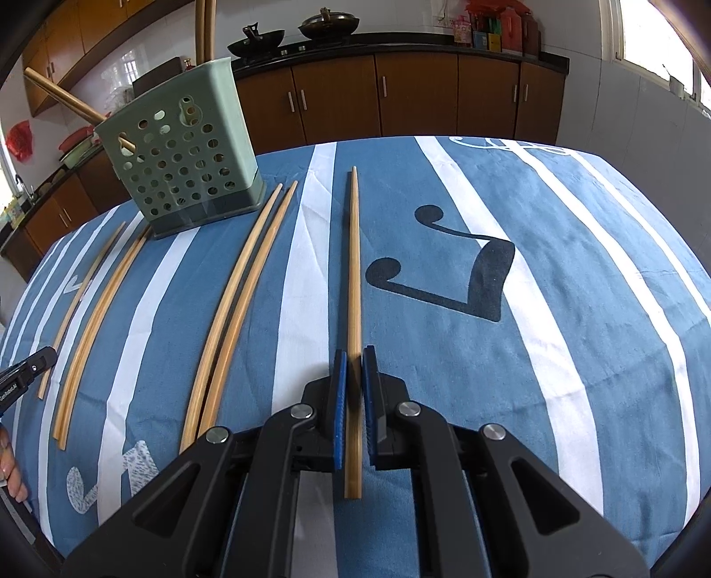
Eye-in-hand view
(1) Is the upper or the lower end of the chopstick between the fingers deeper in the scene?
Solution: the upper end
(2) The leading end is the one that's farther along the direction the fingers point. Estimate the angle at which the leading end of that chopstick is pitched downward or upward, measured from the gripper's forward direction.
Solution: 36° upward
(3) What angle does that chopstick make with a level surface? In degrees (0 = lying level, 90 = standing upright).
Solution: 1°
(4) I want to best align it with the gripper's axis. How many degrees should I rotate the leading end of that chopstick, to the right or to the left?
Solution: 0°
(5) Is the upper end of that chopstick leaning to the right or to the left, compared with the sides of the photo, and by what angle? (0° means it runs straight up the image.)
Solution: 0°
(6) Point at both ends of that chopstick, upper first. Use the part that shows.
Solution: (354,166) and (354,499)
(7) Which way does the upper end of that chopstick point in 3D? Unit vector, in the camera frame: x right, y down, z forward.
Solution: (0.00, -0.77, 0.63)
